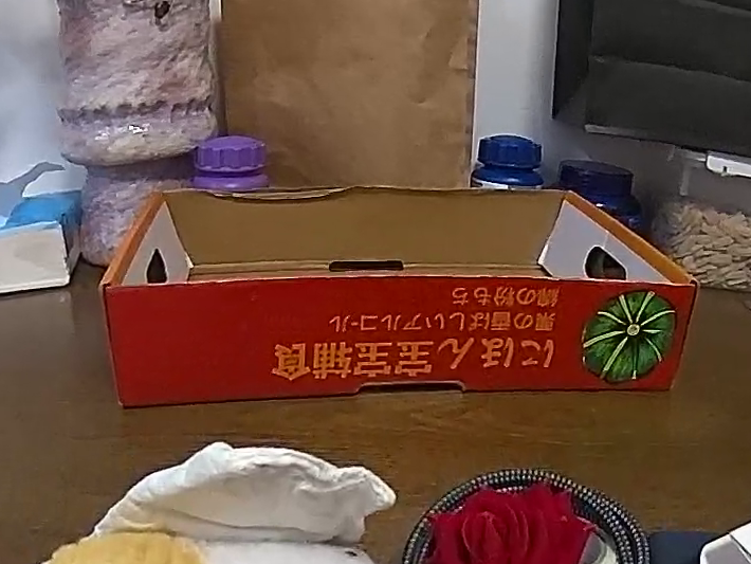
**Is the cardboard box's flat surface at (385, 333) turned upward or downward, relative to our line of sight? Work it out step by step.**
Normal (right, down, forward): x=0.12, y=0.39, z=-0.92
Result: down

